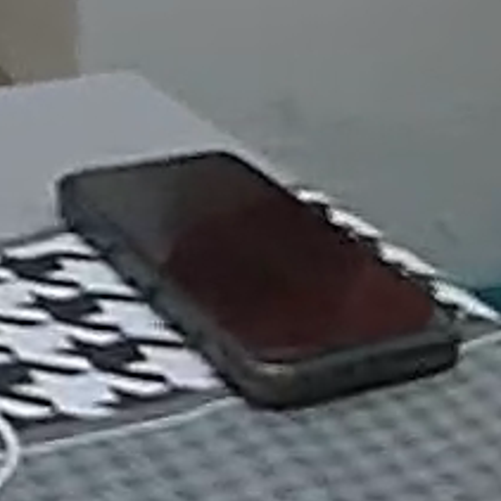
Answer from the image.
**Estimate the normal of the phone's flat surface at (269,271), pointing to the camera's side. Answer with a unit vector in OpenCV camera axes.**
x=0.03, y=-0.91, z=-0.42

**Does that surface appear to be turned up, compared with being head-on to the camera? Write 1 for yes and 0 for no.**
1

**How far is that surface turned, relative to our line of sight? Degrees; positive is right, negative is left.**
5

